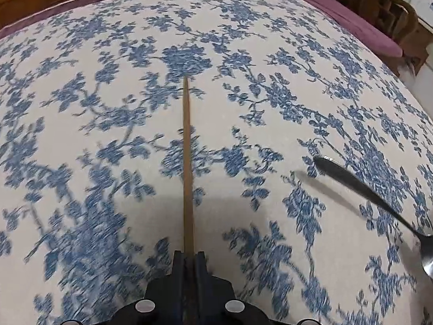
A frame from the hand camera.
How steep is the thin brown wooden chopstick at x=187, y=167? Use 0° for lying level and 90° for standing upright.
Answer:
0 degrees
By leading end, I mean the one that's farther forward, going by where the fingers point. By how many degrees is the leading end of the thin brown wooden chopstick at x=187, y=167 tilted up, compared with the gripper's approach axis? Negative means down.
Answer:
49
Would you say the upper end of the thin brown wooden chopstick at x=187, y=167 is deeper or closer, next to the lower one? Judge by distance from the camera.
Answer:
Deeper
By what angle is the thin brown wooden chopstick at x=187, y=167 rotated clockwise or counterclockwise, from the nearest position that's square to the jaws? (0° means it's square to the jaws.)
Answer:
Counterclockwise by 2 degrees
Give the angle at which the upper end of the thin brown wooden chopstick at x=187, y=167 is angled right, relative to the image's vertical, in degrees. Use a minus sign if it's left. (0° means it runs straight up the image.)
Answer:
-1
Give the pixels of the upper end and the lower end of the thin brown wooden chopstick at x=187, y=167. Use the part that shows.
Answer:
x=185, y=76 and x=189, y=259
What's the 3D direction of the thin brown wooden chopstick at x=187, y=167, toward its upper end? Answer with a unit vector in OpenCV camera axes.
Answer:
x=-0.08, y=-0.83, z=0.55
